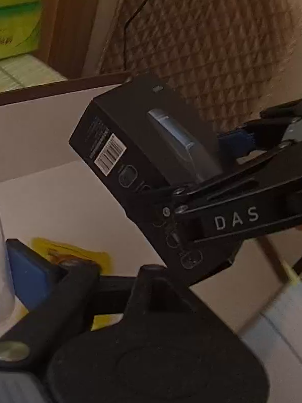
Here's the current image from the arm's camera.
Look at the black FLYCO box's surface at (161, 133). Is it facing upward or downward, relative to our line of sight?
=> upward
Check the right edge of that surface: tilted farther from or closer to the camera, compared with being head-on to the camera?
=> farther from the camera
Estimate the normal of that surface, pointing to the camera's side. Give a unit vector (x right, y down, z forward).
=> (0.51, -0.51, -0.69)
